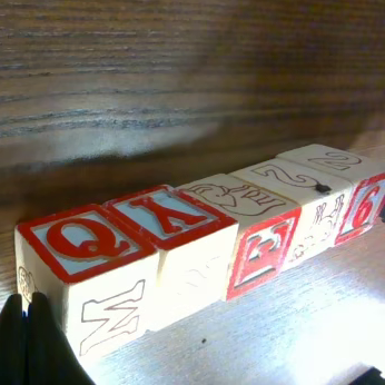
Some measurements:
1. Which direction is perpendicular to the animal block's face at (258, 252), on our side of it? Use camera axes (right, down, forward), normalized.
[0.72, 0.39, -0.57]
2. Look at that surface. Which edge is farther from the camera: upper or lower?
The lower edge.
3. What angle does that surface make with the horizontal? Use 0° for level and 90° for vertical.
1°.
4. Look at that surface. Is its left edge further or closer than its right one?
Closer.
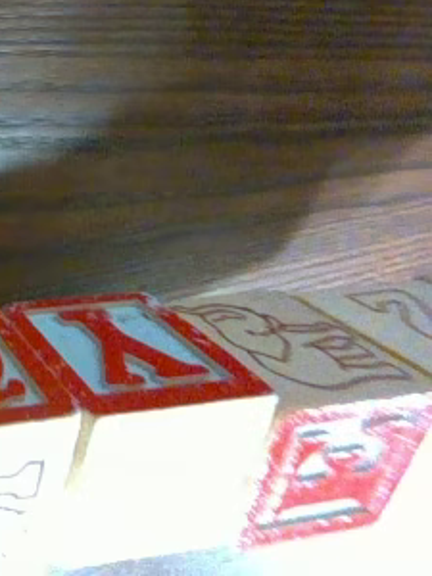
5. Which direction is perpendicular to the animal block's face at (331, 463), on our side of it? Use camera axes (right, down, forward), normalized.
[0.62, 0.46, -0.63]
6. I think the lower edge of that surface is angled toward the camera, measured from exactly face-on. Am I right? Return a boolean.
False
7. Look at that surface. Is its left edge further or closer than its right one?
Closer.
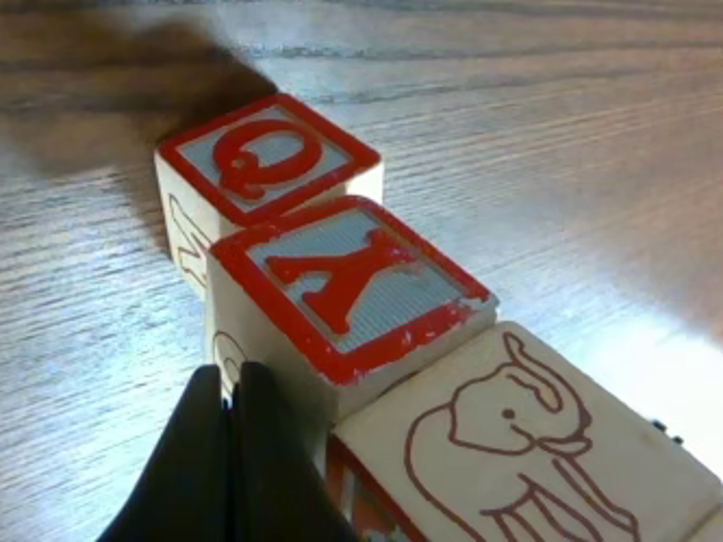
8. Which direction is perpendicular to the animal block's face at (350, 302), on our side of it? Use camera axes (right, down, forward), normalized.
[0.11, -0.71, -0.69]
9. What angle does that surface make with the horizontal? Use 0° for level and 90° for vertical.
88°.
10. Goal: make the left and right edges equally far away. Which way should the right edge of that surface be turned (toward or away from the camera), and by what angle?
Turn it 8° toward the camera.
